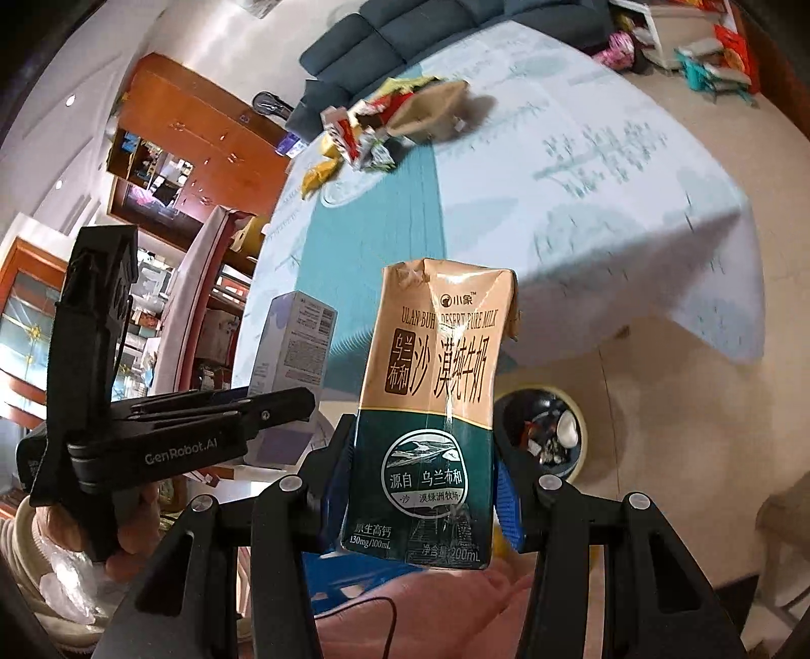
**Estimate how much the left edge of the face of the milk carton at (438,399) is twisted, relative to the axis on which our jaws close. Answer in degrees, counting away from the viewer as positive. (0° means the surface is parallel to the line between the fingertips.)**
12

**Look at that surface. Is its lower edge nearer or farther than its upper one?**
nearer

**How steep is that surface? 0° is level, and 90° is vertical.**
24°

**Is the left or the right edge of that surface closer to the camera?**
the right edge

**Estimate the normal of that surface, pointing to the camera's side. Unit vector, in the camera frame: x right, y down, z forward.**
x=-0.25, y=-0.36, z=-0.90

